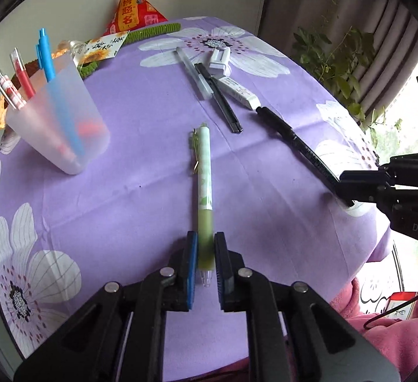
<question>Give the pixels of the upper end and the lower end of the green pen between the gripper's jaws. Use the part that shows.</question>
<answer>(x=203, y=123) and (x=206, y=286)</answer>
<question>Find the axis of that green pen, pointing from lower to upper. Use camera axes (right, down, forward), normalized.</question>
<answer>x=-0.03, y=-0.93, z=0.38</answer>
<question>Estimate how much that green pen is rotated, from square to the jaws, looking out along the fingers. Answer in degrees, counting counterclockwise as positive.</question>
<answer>2</answer>
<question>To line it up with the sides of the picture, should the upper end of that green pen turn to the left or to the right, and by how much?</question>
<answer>Turn it right by 1°</answer>
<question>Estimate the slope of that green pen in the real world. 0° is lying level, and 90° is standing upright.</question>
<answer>2°</answer>
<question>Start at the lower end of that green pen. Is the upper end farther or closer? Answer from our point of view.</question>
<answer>Farther</answer>
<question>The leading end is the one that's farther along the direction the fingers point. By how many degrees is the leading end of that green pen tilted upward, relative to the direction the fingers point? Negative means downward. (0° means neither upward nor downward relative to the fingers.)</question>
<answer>53</answer>
